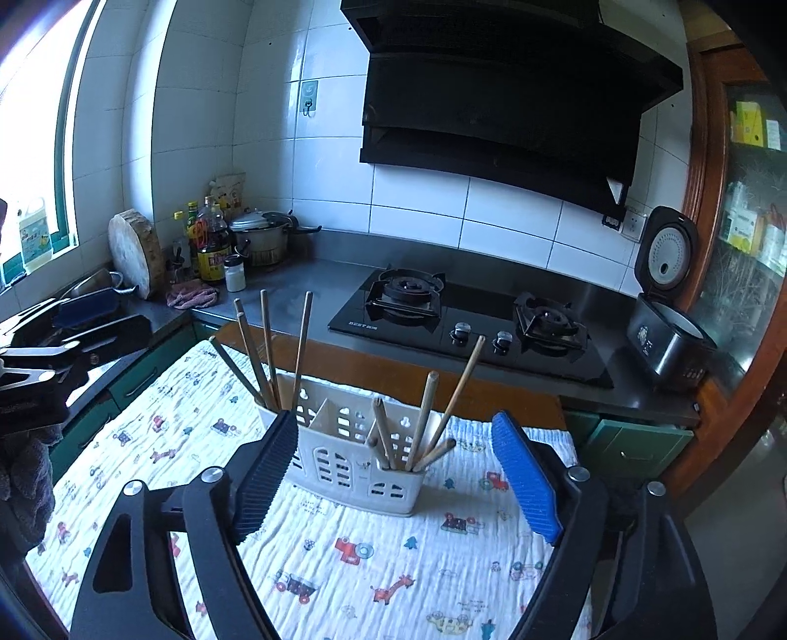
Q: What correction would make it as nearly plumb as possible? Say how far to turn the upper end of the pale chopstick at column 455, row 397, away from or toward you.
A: turn it toward me by 14°
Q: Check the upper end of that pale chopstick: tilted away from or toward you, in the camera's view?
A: toward
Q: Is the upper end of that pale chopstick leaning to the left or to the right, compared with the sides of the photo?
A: right
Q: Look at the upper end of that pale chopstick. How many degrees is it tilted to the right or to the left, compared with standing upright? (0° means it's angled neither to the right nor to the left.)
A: right by 8°
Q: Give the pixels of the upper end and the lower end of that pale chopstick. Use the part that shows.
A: column 483, row 335 and column 425, row 457
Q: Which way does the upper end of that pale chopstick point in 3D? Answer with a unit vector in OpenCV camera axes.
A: [0.31, -0.91, -0.28]
